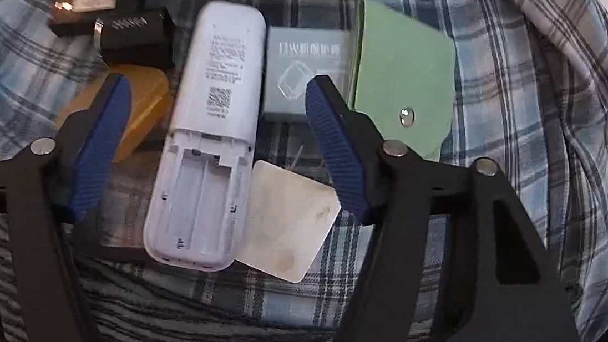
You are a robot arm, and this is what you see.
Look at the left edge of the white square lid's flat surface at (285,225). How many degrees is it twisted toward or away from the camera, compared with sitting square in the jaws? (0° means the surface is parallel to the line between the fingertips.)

away by 10°

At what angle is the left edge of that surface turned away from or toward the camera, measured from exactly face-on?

toward by 2°

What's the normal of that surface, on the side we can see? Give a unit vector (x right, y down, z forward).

x=0.08, y=-0.10, z=-0.99

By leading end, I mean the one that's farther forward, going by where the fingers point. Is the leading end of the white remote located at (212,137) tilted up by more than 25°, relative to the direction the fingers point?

yes

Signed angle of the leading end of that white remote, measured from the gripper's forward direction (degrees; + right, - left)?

11

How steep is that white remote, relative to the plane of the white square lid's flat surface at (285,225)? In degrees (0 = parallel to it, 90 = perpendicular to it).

5°

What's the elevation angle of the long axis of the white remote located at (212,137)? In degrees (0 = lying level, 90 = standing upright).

6°

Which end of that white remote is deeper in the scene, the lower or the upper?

upper

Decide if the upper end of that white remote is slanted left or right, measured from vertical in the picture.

right

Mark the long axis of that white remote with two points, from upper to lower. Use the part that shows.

(233,3) and (188,268)

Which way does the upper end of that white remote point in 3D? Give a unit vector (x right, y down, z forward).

x=0.04, y=-0.98, z=0.19

